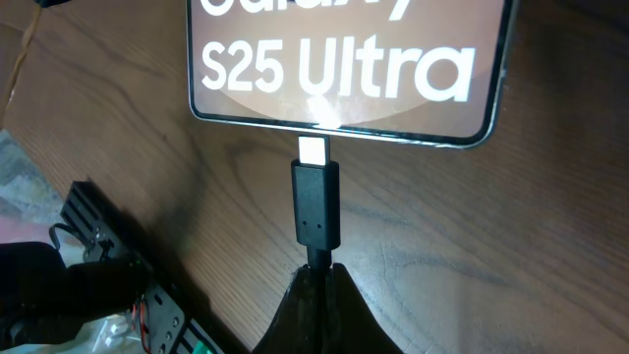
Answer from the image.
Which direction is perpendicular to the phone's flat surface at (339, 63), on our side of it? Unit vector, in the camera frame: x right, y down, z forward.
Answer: (-0.41, 0.16, -0.90)
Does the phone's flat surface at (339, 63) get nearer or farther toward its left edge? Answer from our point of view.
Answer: Farther.
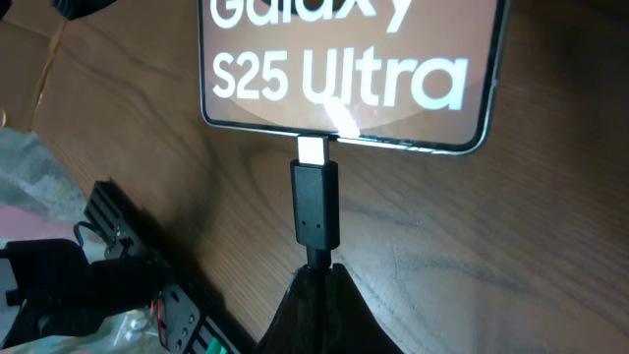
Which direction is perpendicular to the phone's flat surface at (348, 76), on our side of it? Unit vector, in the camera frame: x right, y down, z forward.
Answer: (-0.49, 0.21, -0.85)
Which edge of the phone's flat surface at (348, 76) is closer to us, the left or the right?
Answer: The right edge.
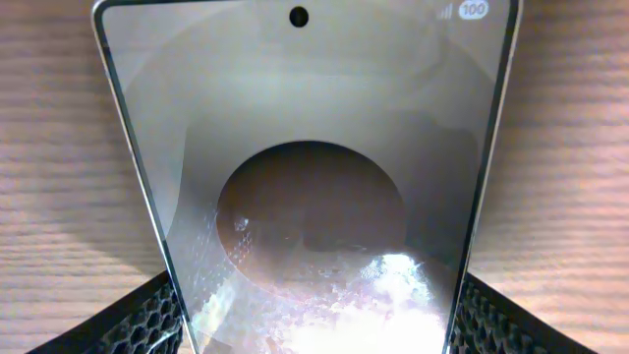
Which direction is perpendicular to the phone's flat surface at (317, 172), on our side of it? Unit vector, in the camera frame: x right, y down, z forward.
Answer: (-0.04, 0.44, -0.90)
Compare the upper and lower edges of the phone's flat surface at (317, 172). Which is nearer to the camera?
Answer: The upper edge.
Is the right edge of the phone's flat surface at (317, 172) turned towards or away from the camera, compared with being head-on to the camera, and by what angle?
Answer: 2° towards the camera.
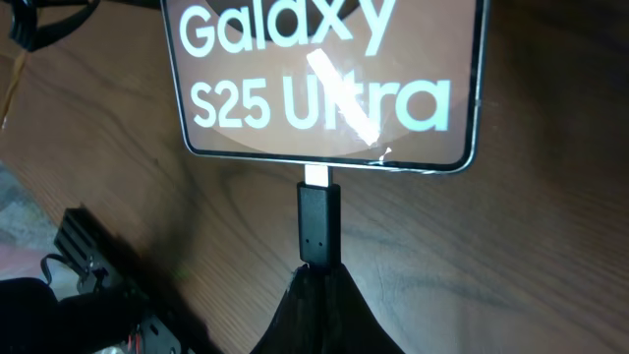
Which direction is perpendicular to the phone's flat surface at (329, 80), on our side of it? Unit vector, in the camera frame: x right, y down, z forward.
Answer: (-0.40, 0.29, -0.87)
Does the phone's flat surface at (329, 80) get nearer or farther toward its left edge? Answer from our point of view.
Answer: Farther.
